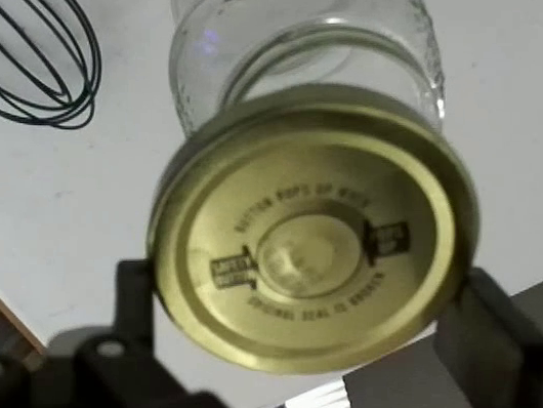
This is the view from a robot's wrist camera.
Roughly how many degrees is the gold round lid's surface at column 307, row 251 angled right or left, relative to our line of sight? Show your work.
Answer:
Normal (right, down, forward): x=0.08, y=0.34, z=-0.94
Result: Right by 7°.
